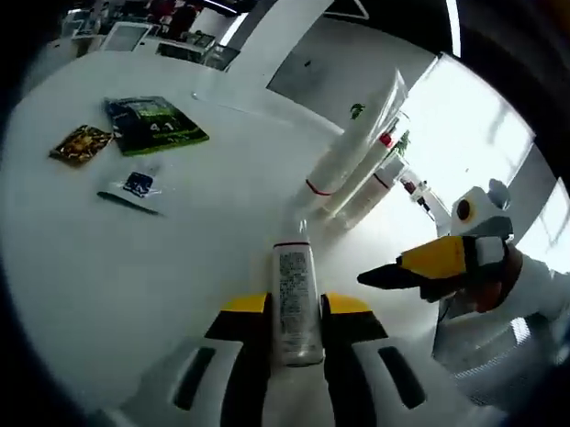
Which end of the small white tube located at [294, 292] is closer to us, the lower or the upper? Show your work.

Ends: upper [292, 217]; lower [298, 366]
Axis, lower to upper (right, down, forward): x=0.00, y=-0.79, z=0.62
Result: lower

